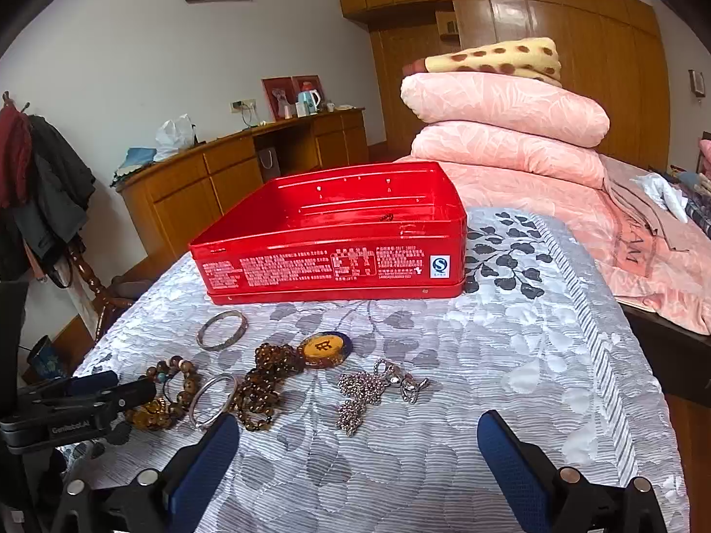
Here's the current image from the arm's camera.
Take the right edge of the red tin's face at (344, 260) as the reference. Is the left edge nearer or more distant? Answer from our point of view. more distant
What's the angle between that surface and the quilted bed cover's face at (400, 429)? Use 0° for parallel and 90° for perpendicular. 89 degrees
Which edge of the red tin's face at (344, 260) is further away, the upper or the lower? lower
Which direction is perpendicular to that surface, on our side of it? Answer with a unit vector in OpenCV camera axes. x=-0.15, y=0.50, z=-0.85
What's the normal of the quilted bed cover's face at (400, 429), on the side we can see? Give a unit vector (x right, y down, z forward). x=-0.15, y=-0.85, z=-0.50
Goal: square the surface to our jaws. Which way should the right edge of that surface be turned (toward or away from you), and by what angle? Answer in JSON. {"turn": "away", "degrees": 9}
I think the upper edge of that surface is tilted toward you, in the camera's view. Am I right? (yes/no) no
